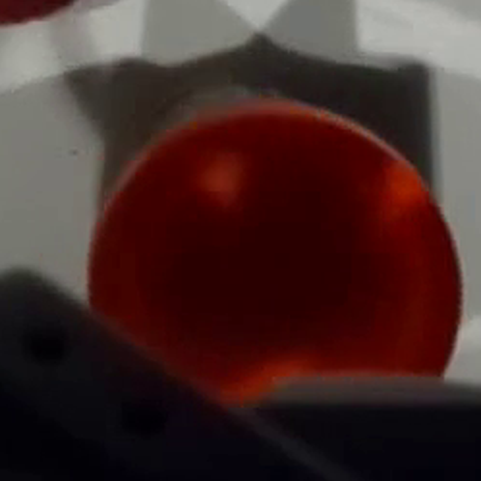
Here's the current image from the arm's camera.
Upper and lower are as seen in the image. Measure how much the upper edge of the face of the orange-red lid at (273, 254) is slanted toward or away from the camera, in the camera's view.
11° toward
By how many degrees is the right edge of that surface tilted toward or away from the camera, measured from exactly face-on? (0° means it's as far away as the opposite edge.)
3° away
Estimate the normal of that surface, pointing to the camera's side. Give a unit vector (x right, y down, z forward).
(0.03, 0.18, -0.98)
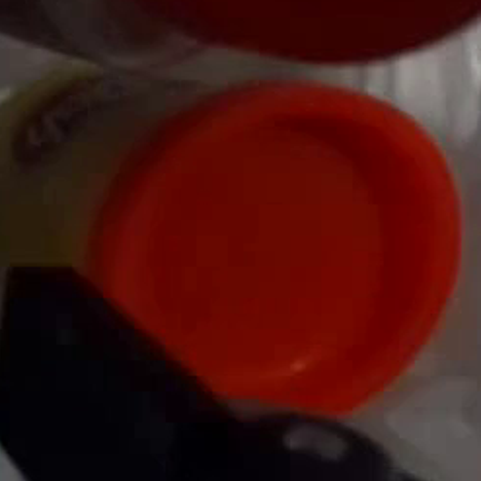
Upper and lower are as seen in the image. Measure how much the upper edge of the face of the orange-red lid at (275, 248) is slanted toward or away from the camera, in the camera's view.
19° toward
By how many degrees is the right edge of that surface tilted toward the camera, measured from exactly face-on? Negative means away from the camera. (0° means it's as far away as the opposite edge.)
-36
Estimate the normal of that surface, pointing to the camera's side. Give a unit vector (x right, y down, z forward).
(0.55, 0.27, -0.79)
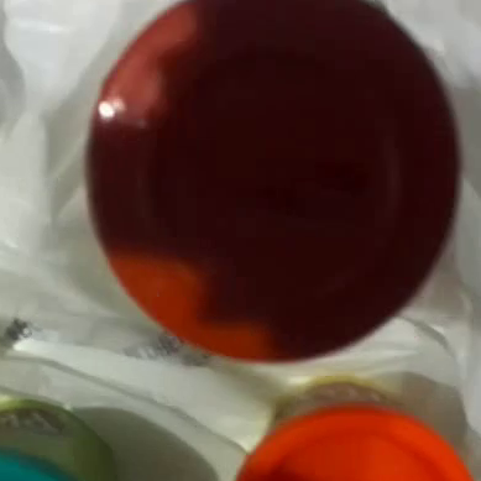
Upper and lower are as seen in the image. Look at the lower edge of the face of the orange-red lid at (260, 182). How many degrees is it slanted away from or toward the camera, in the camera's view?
3° away
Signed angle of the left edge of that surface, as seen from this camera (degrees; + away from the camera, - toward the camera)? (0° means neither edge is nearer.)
3
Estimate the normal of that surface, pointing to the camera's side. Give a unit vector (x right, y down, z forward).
(-0.07, 0.12, -0.99)
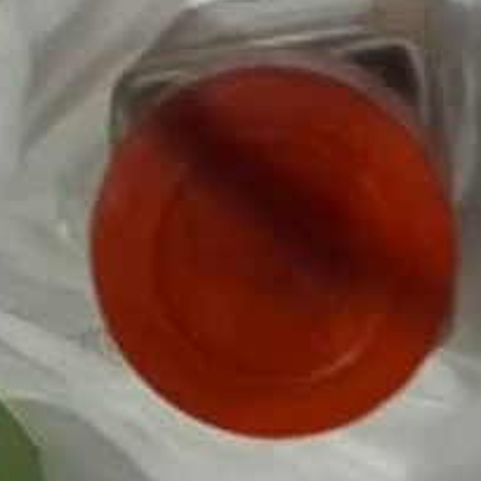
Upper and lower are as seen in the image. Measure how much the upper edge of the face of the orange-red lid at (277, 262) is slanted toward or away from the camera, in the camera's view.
12° toward
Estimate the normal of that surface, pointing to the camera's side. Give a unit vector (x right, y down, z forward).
(-0.12, 0.19, -0.97)
